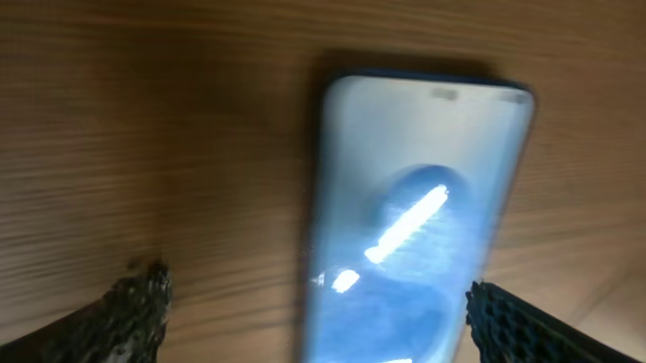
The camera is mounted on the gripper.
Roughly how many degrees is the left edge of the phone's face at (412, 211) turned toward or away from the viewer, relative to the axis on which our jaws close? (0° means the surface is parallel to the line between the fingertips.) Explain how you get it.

Normal (right, down, forward): (0.33, 0.36, -0.87)
Line between the fingertips: (1.00, 0.01, 0.00)
Result: 20 degrees toward the viewer

